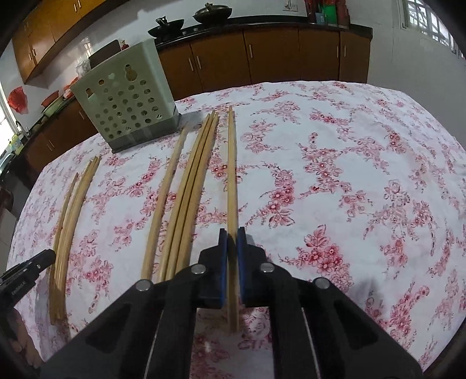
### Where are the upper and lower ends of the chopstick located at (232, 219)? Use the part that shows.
(232, 105) and (232, 332)

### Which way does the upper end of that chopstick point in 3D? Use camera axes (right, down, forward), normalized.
x=0.00, y=-0.78, z=0.63

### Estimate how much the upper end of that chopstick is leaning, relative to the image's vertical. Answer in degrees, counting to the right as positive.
0

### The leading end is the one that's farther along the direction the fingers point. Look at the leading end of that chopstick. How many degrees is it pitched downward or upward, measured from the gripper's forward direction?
37° up

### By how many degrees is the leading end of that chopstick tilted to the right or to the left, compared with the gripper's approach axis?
0°

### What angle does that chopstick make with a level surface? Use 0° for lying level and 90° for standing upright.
1°

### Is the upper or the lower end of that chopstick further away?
Upper

